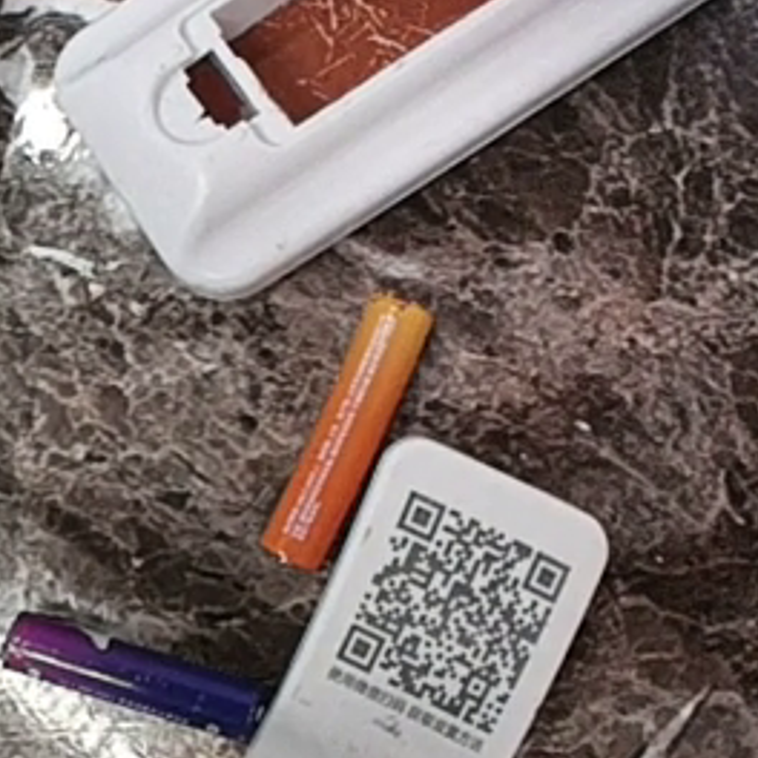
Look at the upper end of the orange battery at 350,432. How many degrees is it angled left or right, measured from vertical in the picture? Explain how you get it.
Ends: upper 406,300; lower 288,562
Result: 24 degrees right.
